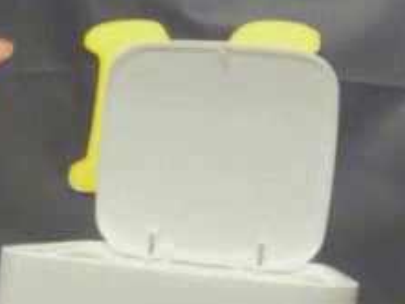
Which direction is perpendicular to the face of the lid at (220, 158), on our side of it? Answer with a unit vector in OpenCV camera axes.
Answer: x=-0.12, y=-0.05, z=-0.99
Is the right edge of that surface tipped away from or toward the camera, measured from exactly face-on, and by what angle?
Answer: toward by 5 degrees
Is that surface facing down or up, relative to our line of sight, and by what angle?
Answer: up by 2 degrees
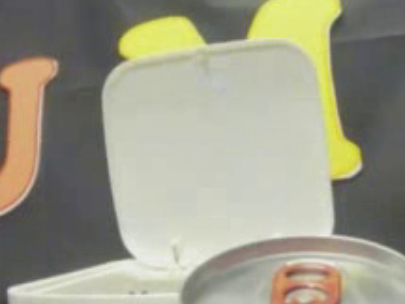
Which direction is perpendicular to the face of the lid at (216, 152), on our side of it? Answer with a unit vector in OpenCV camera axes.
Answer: x=-0.31, y=0.06, z=-0.95
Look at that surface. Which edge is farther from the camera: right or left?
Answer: left
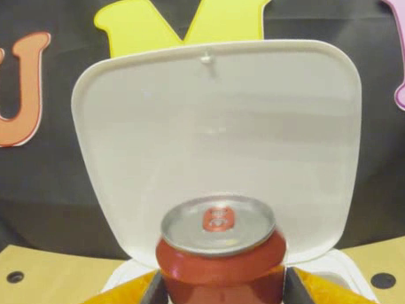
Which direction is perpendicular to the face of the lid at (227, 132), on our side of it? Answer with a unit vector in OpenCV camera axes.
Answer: x=-0.07, y=0.40, z=-0.91
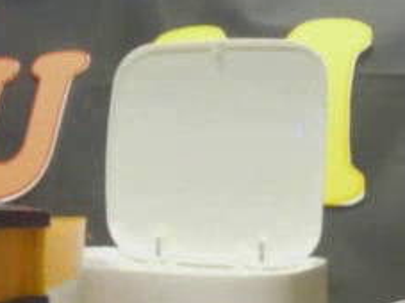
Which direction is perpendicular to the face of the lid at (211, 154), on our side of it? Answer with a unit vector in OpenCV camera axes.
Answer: x=-0.34, y=-0.06, z=-0.94
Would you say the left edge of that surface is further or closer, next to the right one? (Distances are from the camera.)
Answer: further
